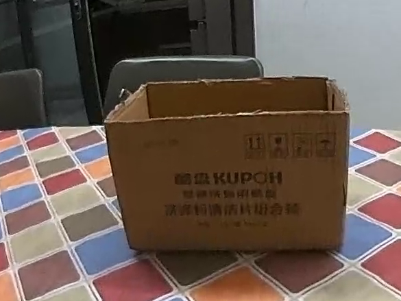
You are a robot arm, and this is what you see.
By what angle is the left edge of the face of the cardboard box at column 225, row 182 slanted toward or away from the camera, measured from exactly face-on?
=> 8° away from the camera
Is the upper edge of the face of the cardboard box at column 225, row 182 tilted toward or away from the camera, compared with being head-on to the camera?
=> toward the camera
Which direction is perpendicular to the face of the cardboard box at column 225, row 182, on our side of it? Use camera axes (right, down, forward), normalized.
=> (-0.18, 0.40, -0.90)
